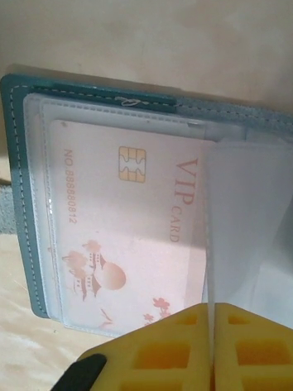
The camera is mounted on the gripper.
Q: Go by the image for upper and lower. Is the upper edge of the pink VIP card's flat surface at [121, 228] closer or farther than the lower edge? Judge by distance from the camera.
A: Closer
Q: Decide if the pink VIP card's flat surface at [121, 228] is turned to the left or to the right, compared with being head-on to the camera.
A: Left
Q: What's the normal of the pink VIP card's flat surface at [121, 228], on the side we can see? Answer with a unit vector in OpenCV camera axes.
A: (-0.31, 0.40, -0.86)
